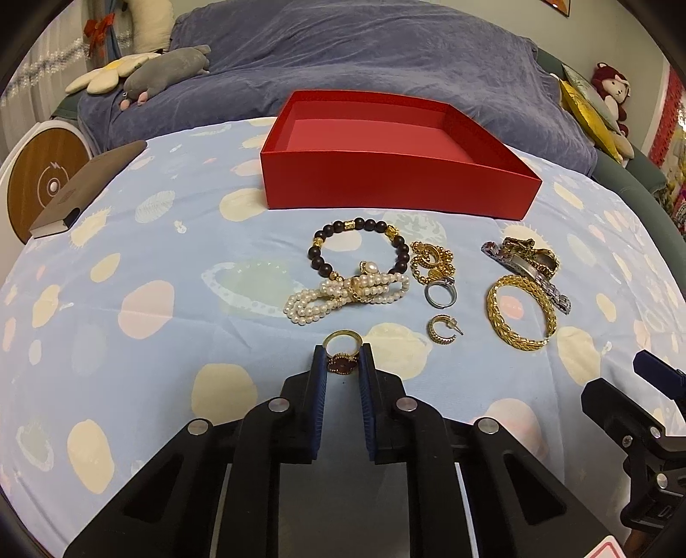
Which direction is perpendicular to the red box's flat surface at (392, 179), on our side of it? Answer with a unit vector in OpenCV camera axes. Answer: (0.06, 0.77, -0.64)
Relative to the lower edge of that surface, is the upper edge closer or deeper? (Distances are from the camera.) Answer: Closer.
